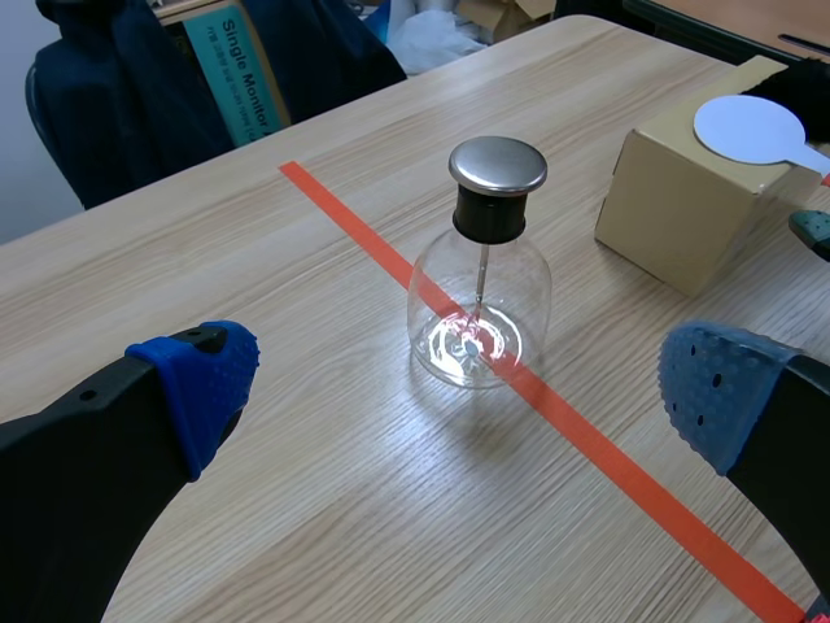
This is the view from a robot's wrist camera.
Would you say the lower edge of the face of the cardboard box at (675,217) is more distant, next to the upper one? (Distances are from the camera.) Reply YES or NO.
YES
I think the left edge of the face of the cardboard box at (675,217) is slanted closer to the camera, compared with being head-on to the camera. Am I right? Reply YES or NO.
NO
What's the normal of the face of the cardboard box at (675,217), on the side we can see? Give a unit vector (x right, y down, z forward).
x=-0.76, y=0.52, z=-0.40
